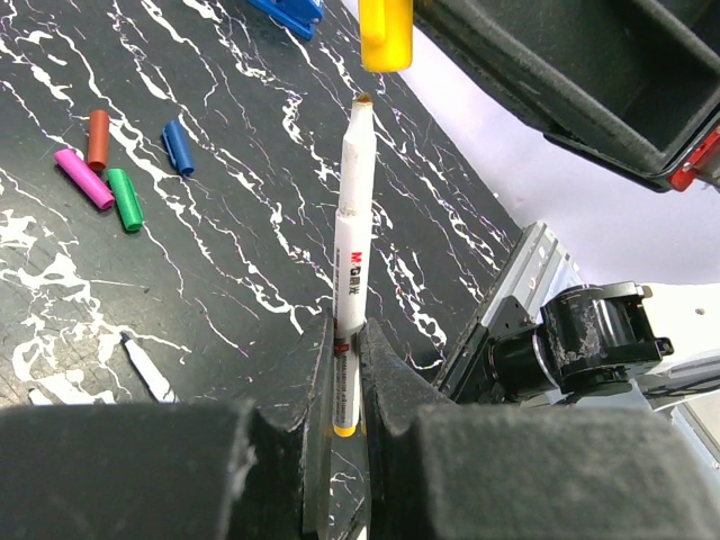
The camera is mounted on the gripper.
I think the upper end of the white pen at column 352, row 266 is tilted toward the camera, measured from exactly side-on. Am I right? Yes.
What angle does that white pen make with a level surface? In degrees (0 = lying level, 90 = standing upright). 49 degrees.
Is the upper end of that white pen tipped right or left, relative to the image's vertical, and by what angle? Right by 3 degrees.
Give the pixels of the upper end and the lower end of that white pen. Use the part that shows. column 361, row 93 and column 343, row 437
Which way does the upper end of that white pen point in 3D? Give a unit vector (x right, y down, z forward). [0.05, -0.84, -0.55]
